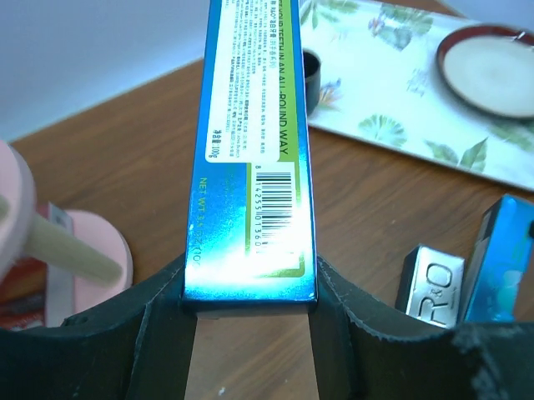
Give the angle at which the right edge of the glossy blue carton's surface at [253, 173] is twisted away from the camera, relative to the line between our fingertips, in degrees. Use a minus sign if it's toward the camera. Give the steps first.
Normal (right, down, forward): x=0.01, y=-0.40, z=-0.92
Line between the fingertips: x=1.00, y=0.00, z=0.00
Result: 1
